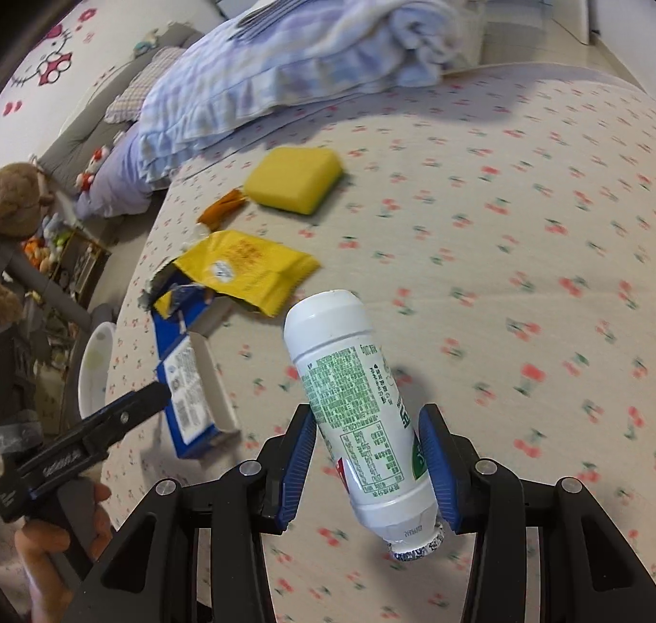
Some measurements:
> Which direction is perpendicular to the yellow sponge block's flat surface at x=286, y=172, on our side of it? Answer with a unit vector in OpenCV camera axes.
(-0.44, -0.31, -0.84)
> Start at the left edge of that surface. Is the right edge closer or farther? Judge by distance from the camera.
closer
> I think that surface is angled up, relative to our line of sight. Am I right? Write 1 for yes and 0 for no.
1
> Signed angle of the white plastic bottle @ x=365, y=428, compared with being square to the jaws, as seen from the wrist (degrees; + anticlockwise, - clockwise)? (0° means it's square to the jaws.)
24
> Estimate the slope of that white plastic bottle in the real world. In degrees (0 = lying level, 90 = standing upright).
10°
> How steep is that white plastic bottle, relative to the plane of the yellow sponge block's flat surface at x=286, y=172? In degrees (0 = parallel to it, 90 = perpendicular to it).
8°
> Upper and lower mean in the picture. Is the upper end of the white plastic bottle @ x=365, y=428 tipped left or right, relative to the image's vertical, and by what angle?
22° left
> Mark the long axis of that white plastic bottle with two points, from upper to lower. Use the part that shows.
x=315, y=294 and x=420, y=557
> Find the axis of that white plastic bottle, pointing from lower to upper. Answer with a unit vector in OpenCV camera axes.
(-0.32, -0.89, 0.33)
